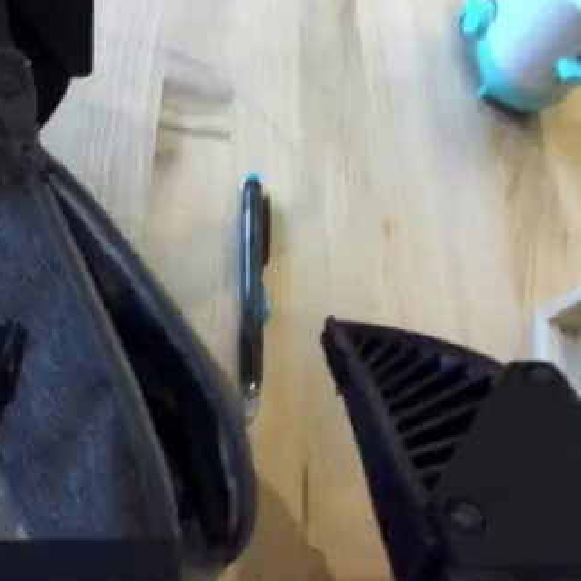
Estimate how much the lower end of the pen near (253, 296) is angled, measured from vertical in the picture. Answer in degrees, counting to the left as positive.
2

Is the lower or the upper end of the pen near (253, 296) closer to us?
Lower

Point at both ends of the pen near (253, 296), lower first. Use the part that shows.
(249, 420) and (257, 173)

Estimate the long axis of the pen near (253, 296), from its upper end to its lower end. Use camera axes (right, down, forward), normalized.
x=0.00, y=0.87, z=-0.49

